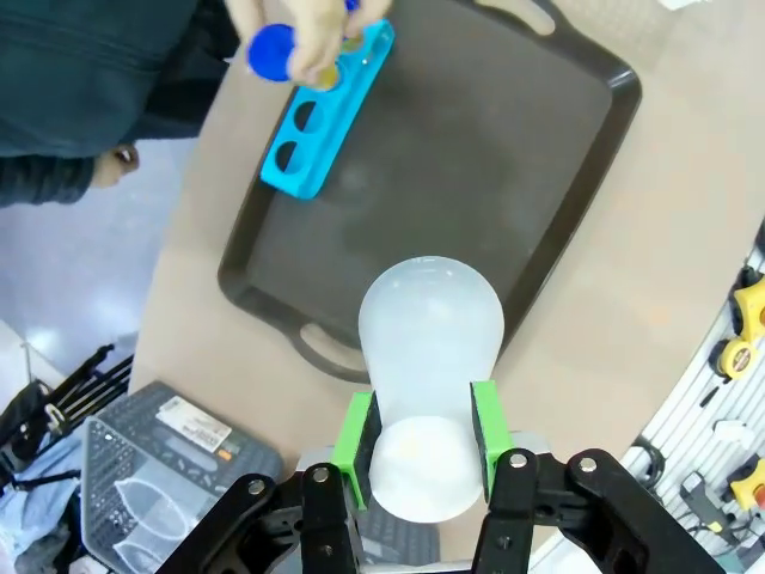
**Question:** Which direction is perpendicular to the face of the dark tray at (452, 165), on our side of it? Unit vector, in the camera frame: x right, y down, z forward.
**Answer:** [-0.13, 0.25, -0.96]

